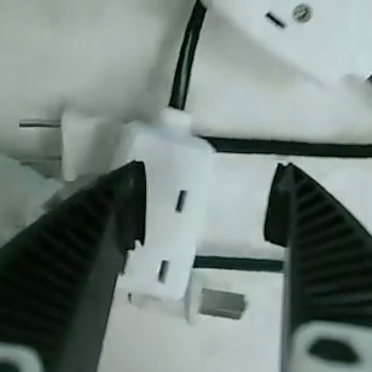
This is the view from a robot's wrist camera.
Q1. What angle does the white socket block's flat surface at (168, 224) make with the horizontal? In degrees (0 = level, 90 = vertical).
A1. 12°.

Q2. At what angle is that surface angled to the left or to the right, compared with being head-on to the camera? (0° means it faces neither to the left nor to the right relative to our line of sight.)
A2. 4° right.

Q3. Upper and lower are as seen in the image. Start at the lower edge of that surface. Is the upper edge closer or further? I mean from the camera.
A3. Closer.

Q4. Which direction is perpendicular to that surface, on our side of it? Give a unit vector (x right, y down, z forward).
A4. x=0.10, y=0.23, z=-0.97

